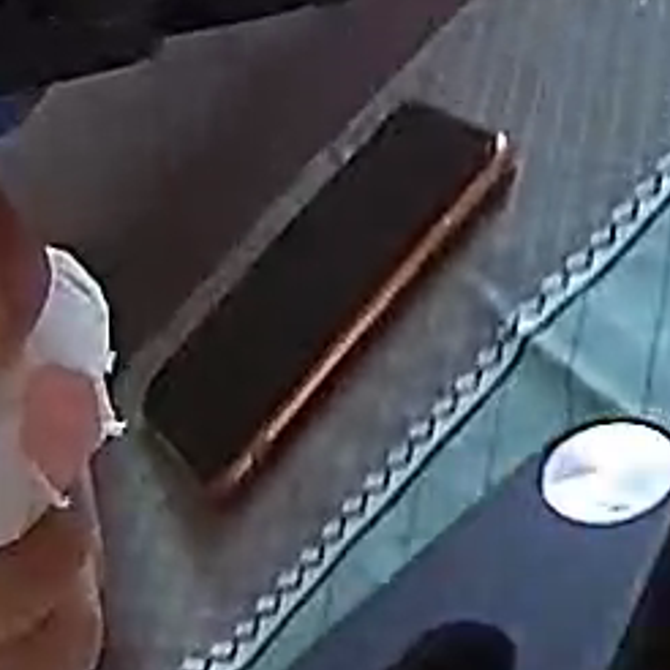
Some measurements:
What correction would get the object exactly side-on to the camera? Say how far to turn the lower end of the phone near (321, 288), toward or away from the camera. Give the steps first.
Ends: lower (171, 463); upper (477, 114)
Axis, upper to lower (right, down, forward): (-0.68, 0.73, 0.00)
Result: Turn it 1 degree away from the camera

